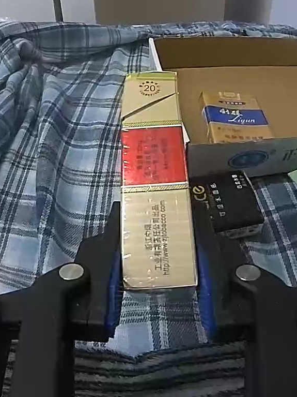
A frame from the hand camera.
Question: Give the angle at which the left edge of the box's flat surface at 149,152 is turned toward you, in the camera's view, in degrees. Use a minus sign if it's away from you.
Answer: -5

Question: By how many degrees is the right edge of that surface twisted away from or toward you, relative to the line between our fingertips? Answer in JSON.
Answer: {"direction": "toward", "degrees": 4}

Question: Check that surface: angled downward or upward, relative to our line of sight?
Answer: up

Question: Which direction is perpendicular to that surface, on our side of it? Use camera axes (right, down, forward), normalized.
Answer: x=-0.08, y=-0.39, z=-0.92

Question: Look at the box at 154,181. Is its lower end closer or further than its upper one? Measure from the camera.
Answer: closer

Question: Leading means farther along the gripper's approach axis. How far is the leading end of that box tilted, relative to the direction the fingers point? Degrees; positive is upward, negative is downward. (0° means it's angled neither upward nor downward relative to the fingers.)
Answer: 38

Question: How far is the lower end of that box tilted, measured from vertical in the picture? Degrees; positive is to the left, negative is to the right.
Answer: -4

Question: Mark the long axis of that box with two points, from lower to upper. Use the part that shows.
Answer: 161,289 and 148,72

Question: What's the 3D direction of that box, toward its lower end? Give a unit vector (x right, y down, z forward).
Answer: x=0.04, y=0.91, z=-0.41

